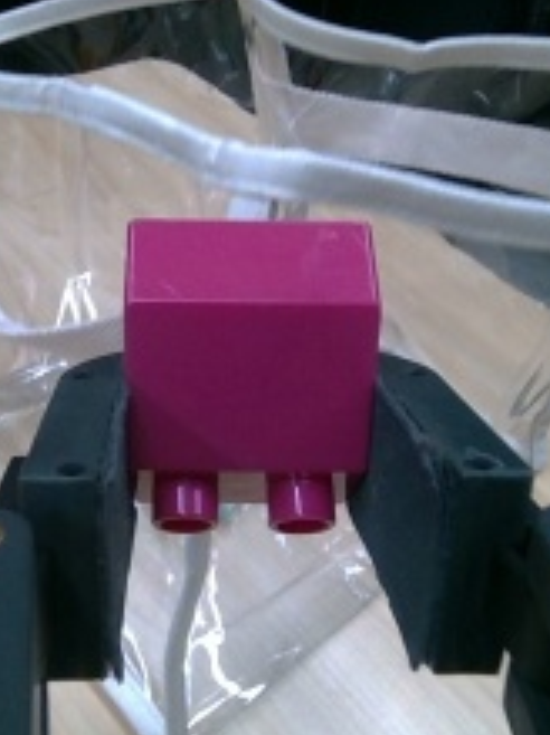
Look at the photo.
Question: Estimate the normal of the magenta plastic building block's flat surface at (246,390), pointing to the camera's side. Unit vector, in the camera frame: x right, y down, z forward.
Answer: [0.11, 0.22, -0.97]

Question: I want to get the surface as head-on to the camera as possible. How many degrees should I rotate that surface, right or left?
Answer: Turn it 4° left

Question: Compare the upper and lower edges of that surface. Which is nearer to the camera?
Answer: Upper

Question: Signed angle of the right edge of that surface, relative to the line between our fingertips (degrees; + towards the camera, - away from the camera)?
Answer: 1

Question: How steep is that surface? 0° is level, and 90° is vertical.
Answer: 59°

